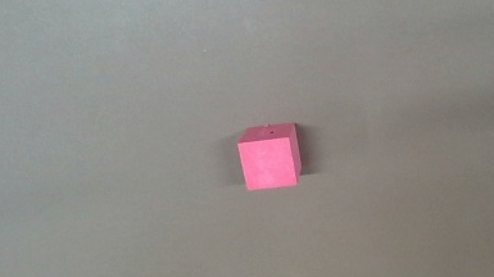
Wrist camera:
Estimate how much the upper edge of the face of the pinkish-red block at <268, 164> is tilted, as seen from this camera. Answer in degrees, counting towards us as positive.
20
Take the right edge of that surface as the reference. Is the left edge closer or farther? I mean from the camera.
Farther
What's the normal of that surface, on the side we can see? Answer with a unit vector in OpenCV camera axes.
(-0.19, 0.30, -0.94)
